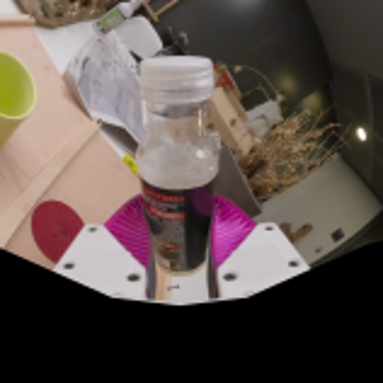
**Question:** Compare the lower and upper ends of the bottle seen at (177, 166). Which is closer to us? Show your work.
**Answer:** Ends: upper (174, 57); lower (181, 273)
Axis, lower to upper (right, down, forward): x=0.00, y=-0.83, z=-0.56
Result: Upper

